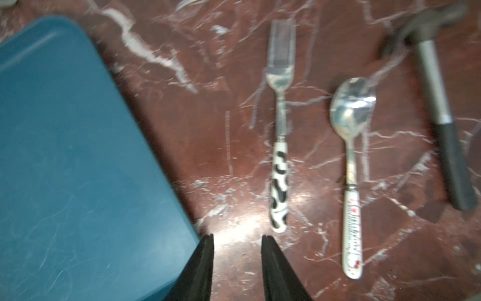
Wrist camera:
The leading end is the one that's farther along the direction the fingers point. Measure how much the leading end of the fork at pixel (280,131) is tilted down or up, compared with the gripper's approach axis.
63 degrees up
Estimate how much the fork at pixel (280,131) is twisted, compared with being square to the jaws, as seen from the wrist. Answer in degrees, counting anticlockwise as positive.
0
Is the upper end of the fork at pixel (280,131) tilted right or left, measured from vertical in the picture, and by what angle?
0 degrees
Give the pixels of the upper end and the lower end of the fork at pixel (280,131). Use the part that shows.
(280,18) and (279,232)
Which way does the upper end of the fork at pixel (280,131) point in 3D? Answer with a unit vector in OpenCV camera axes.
x=0.01, y=-1.00, z=0.00
